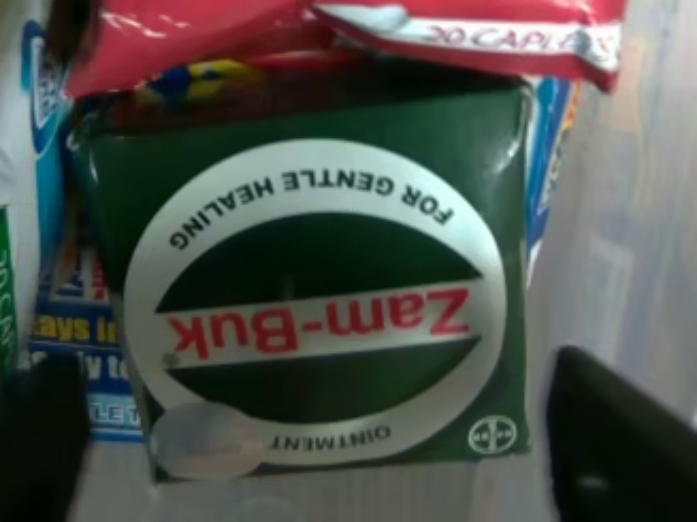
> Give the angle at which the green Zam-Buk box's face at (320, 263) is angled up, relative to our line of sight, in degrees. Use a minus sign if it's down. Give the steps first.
Normal (right, down, forward): (0.05, 0.49, -0.87)
Result: -29
